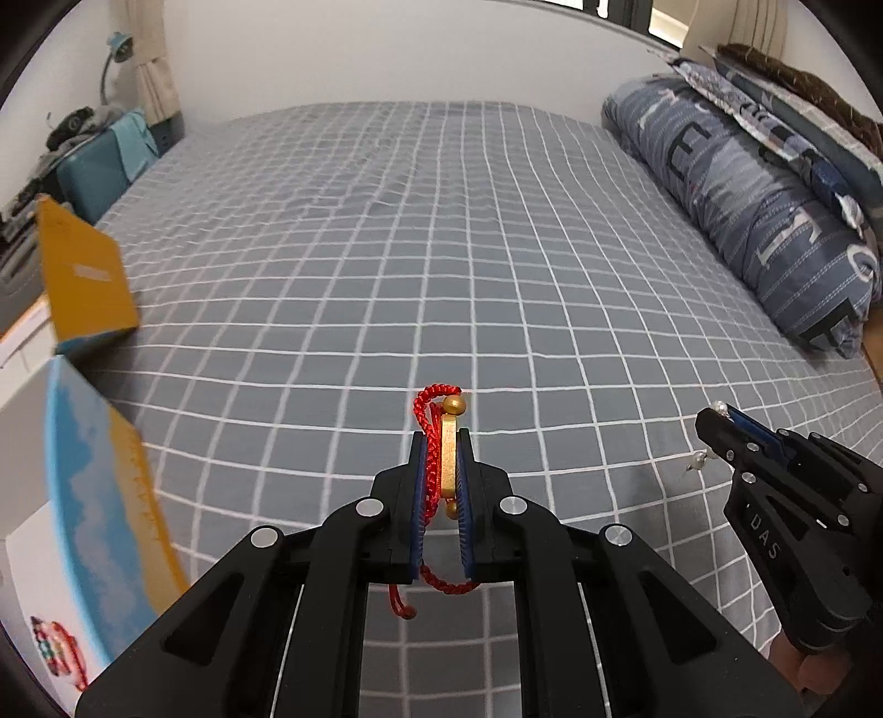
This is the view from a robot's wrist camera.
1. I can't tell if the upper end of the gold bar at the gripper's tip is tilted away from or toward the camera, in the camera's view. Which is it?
away
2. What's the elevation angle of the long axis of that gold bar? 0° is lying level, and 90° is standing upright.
1 deg
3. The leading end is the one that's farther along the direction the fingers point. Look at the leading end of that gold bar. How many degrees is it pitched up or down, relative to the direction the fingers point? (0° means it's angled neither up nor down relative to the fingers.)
up by 37 deg
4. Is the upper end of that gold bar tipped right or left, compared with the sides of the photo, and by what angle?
0 deg
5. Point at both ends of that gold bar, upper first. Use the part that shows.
x=447, y=413 and x=448, y=499
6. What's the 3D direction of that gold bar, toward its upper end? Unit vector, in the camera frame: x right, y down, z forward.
[0.00, -0.78, 0.62]
